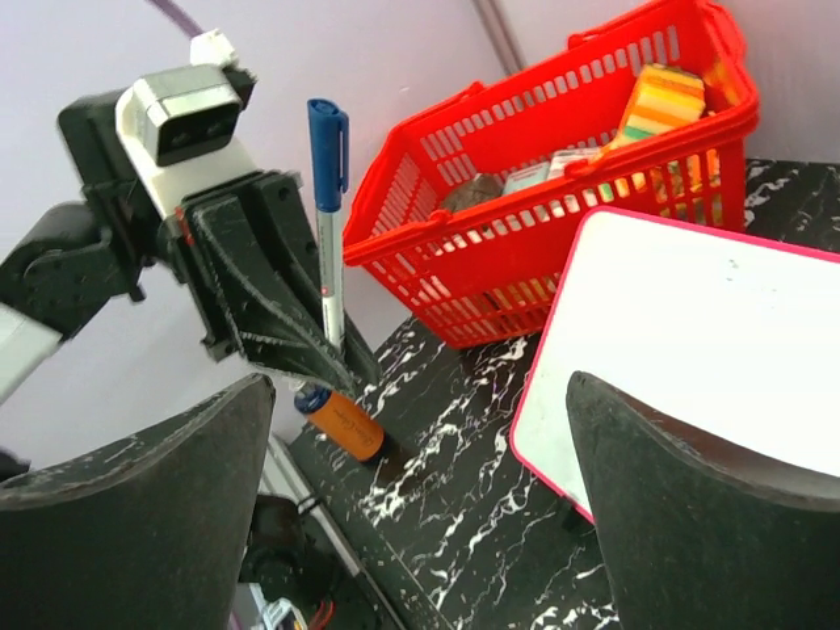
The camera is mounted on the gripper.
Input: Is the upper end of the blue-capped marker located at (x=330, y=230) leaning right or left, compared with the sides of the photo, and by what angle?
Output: Left by 2 degrees
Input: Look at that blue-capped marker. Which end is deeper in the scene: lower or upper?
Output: The lower end
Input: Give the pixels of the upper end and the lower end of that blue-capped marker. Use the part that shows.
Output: (x=327, y=99) and (x=334, y=351)
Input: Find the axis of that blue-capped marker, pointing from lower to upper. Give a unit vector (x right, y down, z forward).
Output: x=0.09, y=-0.71, z=-0.70
